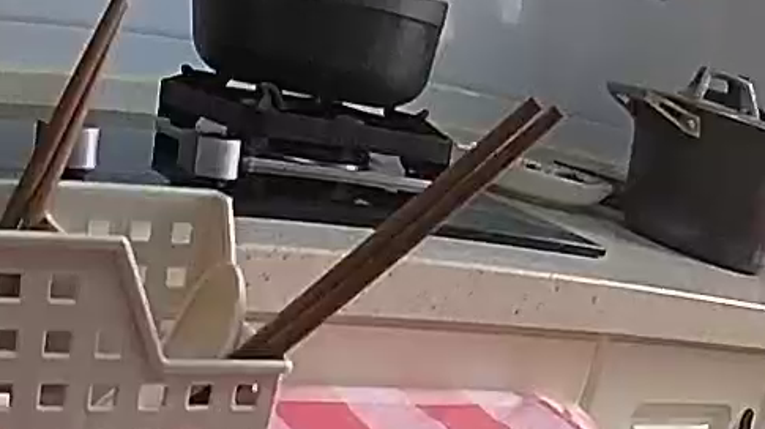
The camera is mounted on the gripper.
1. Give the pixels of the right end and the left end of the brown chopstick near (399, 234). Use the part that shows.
(553, 101) and (242, 366)
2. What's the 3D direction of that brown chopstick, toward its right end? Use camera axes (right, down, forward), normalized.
(0.74, -0.63, -0.22)
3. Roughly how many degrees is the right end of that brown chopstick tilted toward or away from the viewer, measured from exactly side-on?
toward the viewer by 13°
